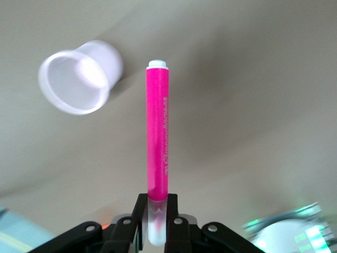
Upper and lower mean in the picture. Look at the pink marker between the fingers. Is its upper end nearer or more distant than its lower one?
nearer
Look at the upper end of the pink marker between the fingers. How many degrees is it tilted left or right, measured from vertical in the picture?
0°
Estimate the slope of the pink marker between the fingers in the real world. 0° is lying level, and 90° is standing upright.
21°
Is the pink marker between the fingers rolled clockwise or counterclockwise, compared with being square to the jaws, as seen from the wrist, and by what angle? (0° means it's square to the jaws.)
clockwise by 2°
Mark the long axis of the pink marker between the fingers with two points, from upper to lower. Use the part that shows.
<158, 60> and <157, 201>
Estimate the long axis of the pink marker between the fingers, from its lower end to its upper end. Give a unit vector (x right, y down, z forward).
(0.02, -0.98, -0.21)
